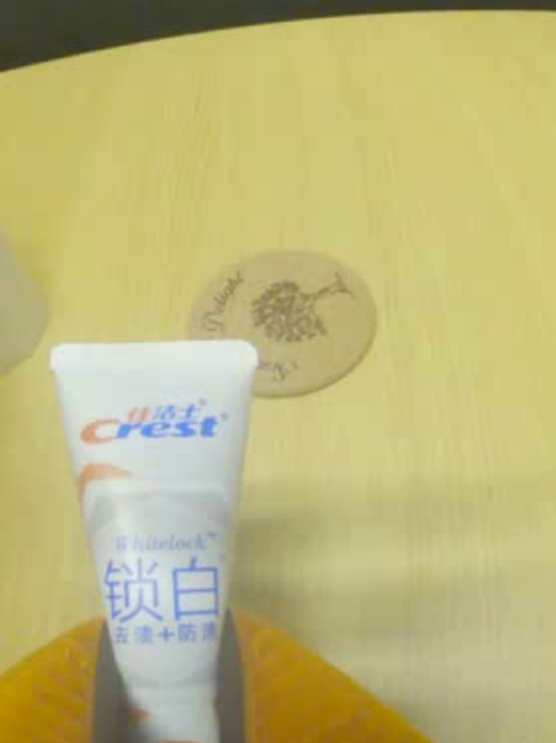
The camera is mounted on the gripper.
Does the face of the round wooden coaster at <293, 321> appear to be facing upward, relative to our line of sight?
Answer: Yes.
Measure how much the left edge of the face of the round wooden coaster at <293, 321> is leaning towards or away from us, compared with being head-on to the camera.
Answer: Away by 6 degrees.
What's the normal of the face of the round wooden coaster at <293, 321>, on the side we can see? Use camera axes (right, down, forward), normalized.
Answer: x=-0.09, y=-0.58, z=-0.81
